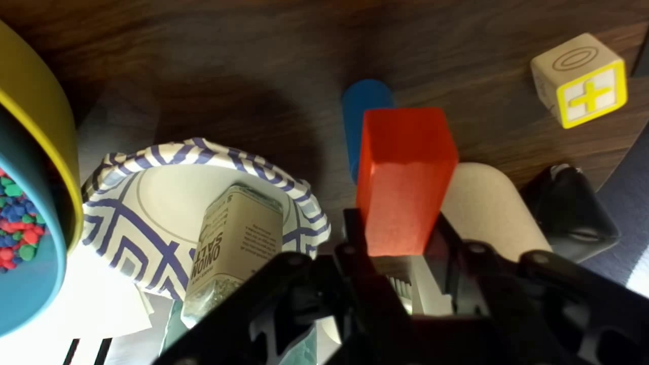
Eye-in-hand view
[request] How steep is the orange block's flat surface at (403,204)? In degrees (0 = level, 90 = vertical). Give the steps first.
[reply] Normal (right, down, forward): x=0.03, y=0.70, z=-0.71
Up: x=0.02, y=0.69, z=-0.73
Result: 1 degree
